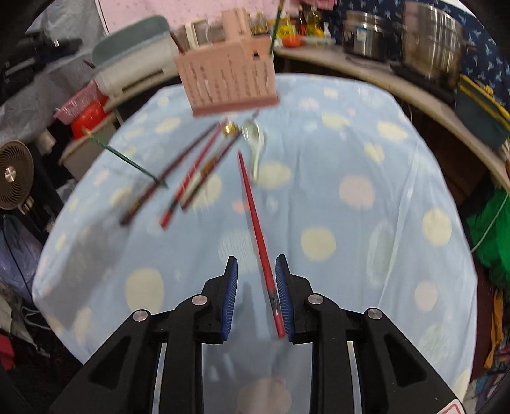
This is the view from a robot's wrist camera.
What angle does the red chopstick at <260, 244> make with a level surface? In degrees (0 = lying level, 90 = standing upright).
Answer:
2 degrees.
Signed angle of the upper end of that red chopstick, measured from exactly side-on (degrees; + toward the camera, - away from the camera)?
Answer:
-37
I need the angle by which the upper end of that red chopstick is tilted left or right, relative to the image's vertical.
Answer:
13 degrees left.
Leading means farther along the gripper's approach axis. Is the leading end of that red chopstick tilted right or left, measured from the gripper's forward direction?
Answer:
Left.
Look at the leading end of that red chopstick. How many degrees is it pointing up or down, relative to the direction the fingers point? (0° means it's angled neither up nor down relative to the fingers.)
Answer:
37 degrees up.
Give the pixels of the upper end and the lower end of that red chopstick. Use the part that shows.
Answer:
<238, 151> and <283, 337>
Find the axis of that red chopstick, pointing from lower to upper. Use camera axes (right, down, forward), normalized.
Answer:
x=-0.19, y=-0.75, z=0.63
